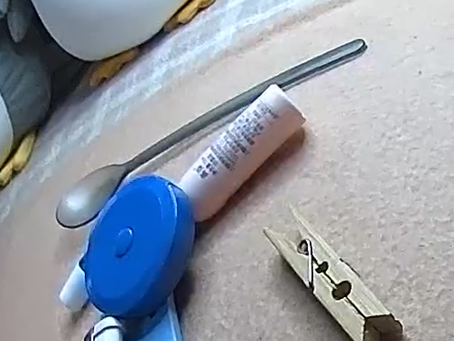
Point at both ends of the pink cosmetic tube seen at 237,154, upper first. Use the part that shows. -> 293,99 and 185,211
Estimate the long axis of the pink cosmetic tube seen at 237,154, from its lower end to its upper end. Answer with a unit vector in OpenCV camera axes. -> (0.70, -0.71, -0.08)
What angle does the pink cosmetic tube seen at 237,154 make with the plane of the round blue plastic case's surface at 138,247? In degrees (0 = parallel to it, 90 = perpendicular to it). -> 0°
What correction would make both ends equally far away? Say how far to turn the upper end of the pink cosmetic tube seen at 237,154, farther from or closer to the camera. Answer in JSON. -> {"turn": "farther", "degrees": 3}
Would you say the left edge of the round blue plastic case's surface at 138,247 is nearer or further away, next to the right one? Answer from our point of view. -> further away
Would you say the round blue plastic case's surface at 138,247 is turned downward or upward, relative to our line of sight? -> up
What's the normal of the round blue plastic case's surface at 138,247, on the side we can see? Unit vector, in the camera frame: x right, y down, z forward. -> (-0.52, -0.43, -0.73)
